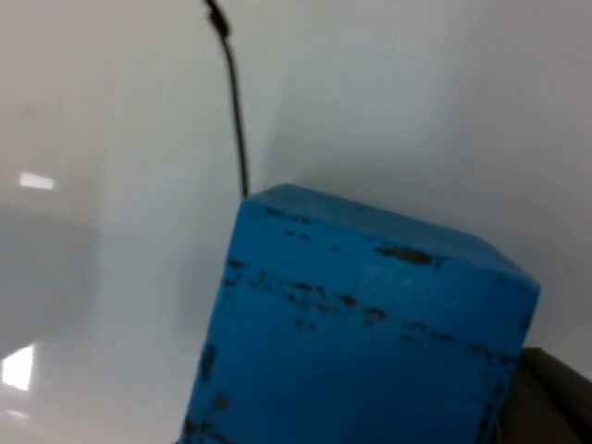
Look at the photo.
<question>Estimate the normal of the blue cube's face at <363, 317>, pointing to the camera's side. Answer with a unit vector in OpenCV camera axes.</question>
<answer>(-0.16, 0.14, -0.98)</answer>
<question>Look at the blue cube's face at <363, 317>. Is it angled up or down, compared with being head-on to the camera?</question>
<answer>down</answer>
